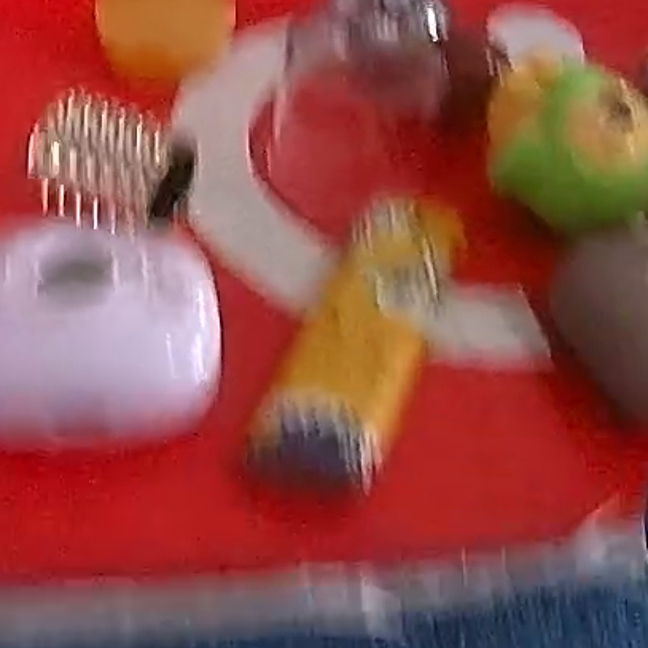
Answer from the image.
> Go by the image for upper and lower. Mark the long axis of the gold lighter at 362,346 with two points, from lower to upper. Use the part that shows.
301,493 and 422,197
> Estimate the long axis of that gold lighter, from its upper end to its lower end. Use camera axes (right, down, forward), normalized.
x=-0.30, y=0.65, z=-0.70
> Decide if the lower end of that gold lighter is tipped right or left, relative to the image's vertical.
Left.
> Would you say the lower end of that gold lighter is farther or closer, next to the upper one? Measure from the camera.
Closer.
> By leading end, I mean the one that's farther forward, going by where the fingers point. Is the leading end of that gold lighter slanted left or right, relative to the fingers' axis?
Right.
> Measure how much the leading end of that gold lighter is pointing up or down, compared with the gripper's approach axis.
Up by 20 degrees.
